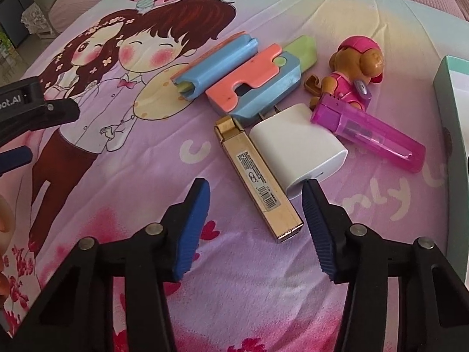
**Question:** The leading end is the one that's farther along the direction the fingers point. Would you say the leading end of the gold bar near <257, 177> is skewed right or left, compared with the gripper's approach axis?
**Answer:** left

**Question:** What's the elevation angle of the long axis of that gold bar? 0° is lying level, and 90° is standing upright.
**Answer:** 1 deg

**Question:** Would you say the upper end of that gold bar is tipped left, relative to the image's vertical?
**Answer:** yes

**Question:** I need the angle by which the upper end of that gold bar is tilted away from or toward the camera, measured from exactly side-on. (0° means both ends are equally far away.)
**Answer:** 25 deg away

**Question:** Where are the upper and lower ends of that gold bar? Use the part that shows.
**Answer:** <222, 118> and <293, 236>

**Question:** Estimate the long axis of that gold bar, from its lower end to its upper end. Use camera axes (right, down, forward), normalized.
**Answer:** x=-0.43, y=-0.79, z=0.43

